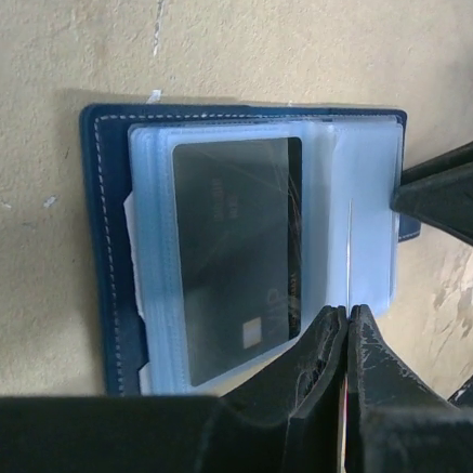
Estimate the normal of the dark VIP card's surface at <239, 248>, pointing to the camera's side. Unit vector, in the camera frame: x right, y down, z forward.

x=0.58, y=0.23, z=-0.78

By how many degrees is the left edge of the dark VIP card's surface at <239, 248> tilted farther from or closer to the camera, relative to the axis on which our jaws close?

51° closer

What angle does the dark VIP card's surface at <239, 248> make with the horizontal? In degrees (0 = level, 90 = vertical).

1°

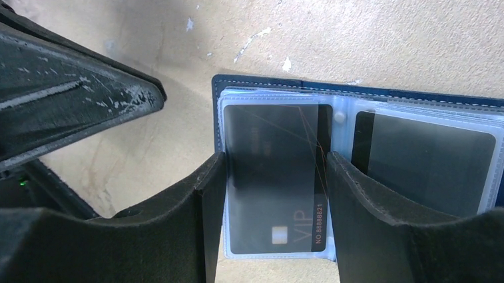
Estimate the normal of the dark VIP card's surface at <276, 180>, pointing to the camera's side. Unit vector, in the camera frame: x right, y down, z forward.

x=-0.07, y=0.31, z=-0.95

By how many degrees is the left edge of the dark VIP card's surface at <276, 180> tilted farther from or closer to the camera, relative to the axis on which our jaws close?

1° closer

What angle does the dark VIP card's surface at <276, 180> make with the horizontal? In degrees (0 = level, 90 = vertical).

29°

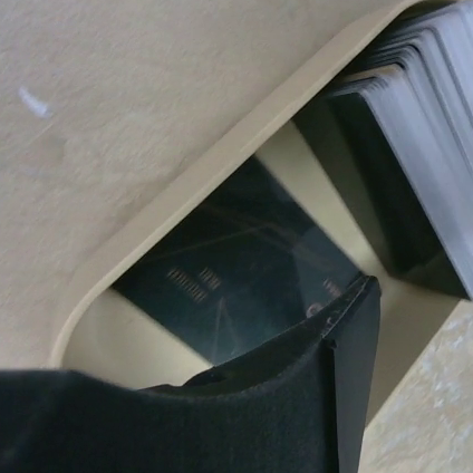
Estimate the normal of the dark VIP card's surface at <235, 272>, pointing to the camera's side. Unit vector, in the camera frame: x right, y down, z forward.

x=0.25, y=0.20, z=-0.95

